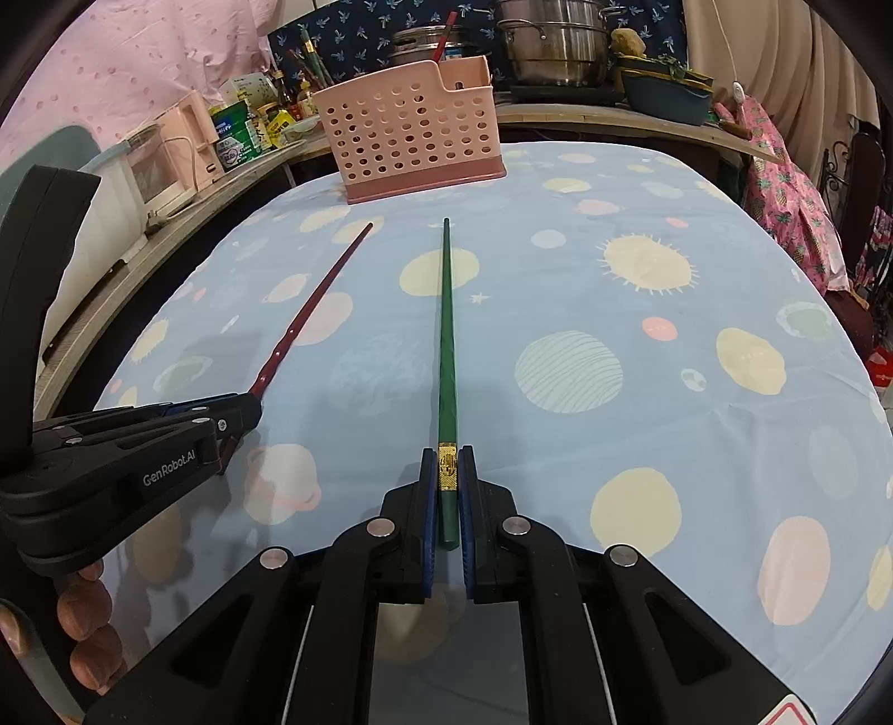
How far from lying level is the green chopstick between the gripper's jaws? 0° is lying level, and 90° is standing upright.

1 degree

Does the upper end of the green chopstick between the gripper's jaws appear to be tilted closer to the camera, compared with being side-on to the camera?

No

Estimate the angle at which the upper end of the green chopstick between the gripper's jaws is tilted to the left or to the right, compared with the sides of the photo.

0 degrees

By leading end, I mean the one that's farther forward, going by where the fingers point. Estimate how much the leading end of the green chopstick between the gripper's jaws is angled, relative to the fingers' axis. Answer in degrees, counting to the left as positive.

1

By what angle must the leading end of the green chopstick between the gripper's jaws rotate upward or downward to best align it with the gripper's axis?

Turn it 34 degrees down

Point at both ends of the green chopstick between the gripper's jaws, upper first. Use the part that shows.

(446, 218) and (448, 550)

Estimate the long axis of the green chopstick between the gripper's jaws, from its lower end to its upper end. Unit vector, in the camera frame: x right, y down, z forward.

(0.00, -0.73, 0.69)

